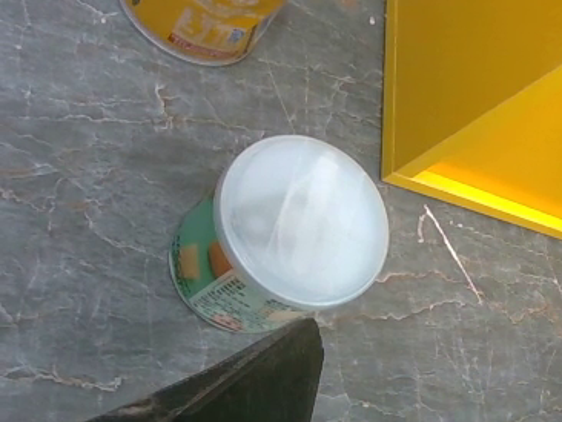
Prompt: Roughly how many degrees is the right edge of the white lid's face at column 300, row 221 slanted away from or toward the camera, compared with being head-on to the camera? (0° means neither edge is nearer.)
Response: Away from the camera by 25°.

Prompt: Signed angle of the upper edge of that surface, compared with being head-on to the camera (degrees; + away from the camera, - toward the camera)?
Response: 19

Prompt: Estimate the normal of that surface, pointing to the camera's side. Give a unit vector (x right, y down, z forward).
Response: [0.37, -0.31, -0.87]

